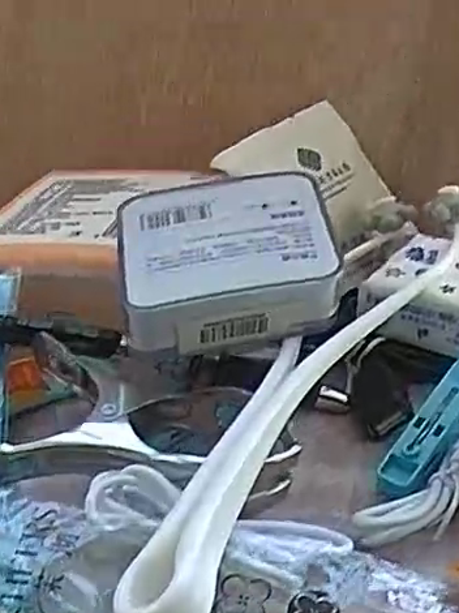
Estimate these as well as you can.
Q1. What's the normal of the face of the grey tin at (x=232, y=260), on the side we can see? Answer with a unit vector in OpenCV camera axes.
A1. (-0.04, -0.74, -0.67)

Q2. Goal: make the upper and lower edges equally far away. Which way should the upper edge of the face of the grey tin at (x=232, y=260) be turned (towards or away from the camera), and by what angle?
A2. turn it 51° towards the camera

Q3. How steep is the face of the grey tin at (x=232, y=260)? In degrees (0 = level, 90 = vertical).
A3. 11°

